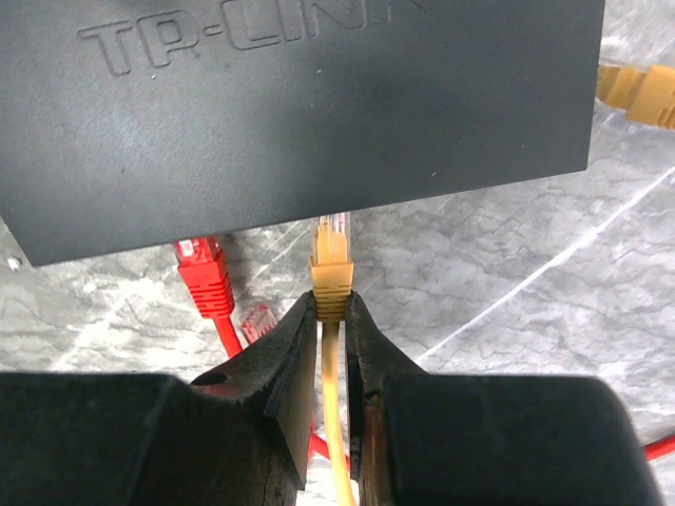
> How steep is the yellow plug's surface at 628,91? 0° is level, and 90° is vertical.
51°
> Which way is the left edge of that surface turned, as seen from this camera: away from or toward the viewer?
Away
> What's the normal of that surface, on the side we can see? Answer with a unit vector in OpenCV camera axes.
(-0.76, 0.35, -0.54)
